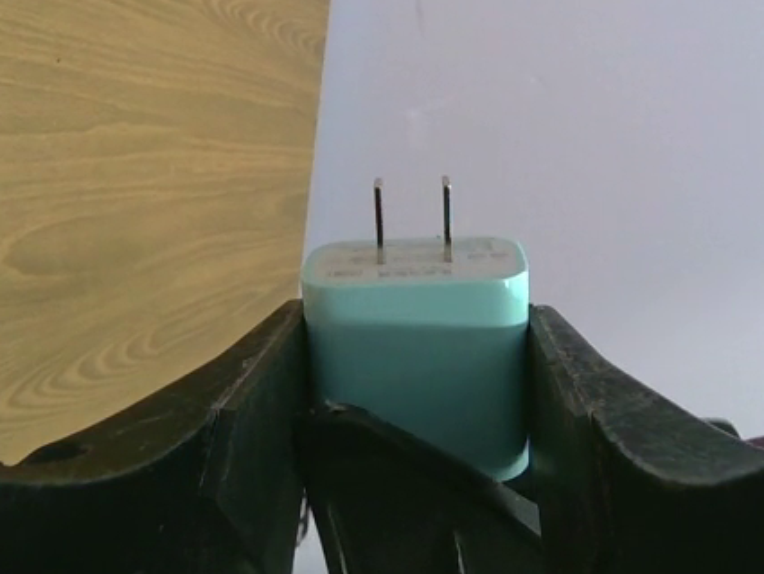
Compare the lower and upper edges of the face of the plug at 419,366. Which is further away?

lower

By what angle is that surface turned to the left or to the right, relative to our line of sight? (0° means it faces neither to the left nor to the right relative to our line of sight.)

left by 1°

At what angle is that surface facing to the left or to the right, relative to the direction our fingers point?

right by 1°

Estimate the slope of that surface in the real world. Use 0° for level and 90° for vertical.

78°

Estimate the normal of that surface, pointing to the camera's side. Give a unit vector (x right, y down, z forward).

x=-0.07, y=0.36, z=-0.93

